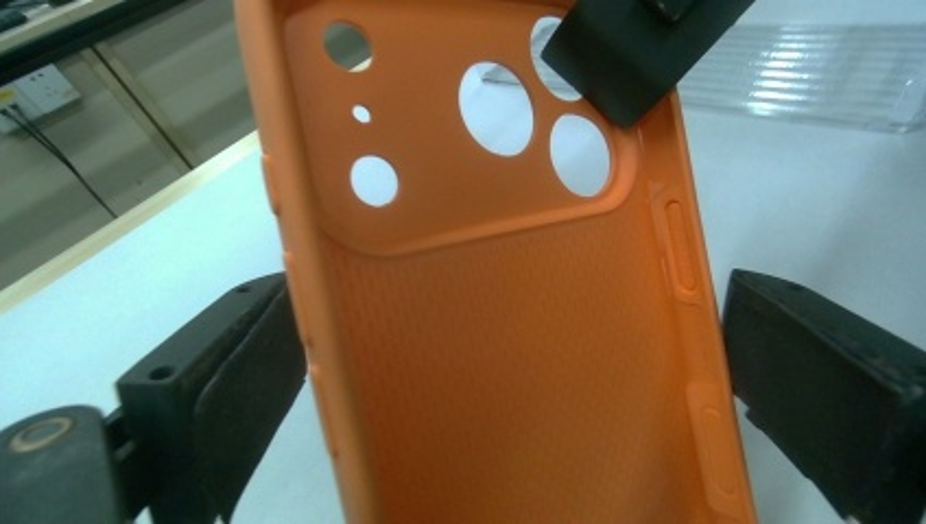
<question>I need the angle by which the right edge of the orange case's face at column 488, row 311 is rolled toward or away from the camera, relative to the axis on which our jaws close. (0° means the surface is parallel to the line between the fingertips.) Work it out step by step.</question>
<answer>Normal (right, down, forward): x=0.39, y=-0.03, z=-0.92
Line between the fingertips: x=1.00, y=0.00, z=0.00
Result: 23 degrees away</answer>
